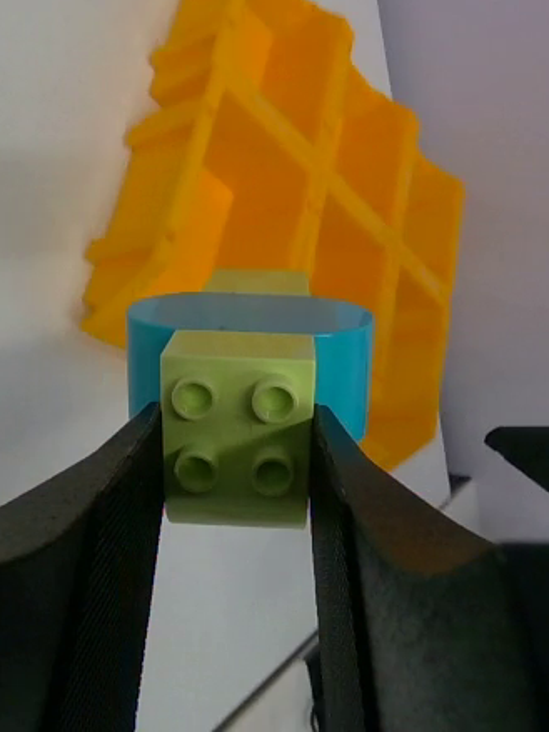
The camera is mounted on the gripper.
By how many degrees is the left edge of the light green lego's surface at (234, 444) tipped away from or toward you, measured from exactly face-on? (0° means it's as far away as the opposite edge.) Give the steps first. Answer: Normal (right, down, forward): [-0.03, 0.36, -0.93]
Result: away from me by 6°
